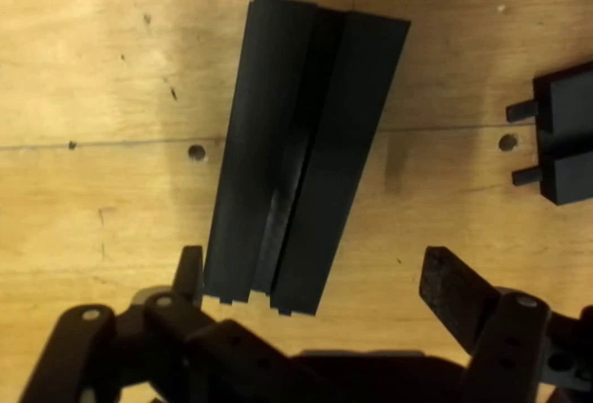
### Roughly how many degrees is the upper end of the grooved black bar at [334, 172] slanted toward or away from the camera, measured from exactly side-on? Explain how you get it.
Ends: upper [381, 16]; lower [292, 313]
Axis, lower to upper (right, down, forward): [0.24, -0.90, -0.37]
Result: Toward the camera by 19°.

